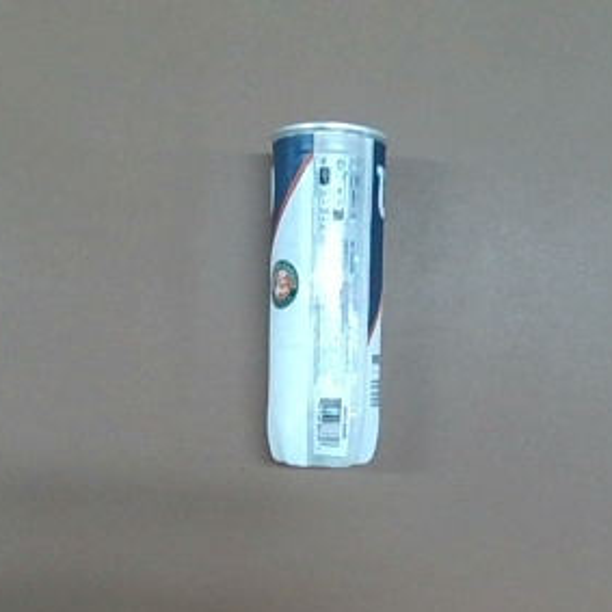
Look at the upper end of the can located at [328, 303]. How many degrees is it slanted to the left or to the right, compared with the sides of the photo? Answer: Right by 2°.
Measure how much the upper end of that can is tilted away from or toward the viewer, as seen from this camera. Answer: Away by 3°.
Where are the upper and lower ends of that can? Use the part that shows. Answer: [333, 121] and [322, 469]
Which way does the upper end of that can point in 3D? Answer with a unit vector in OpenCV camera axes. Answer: x=0.03, y=-1.00, z=0.04
